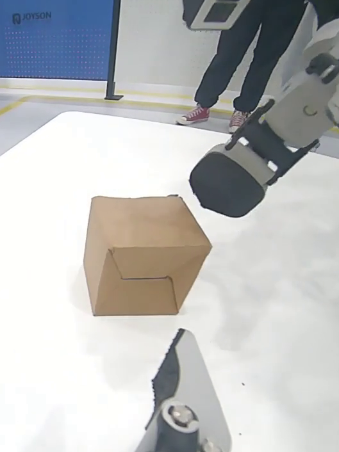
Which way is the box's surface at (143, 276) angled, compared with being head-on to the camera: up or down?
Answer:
Down.
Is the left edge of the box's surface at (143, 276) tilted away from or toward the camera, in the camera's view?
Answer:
Toward.
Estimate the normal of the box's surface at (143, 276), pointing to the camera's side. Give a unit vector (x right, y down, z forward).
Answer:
x=0.29, y=0.55, z=-0.78
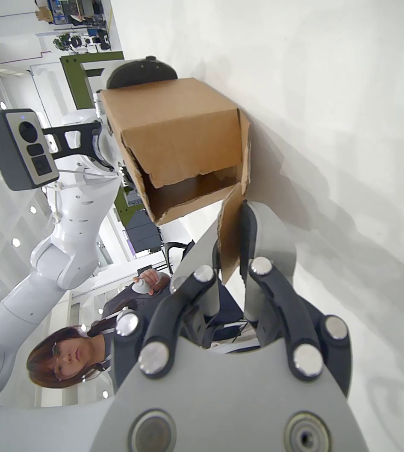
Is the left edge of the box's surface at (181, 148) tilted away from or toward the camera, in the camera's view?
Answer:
Toward.
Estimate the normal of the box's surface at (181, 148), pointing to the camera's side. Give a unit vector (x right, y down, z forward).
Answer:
x=0.33, y=0.50, z=-0.80
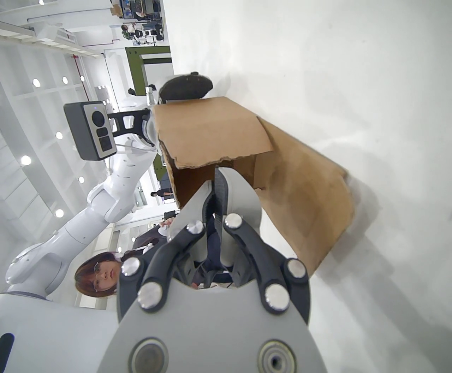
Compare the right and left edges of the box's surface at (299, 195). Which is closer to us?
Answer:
Right.
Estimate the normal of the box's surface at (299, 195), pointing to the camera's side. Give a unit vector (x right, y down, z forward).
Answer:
x=-0.94, y=0.19, z=-0.27
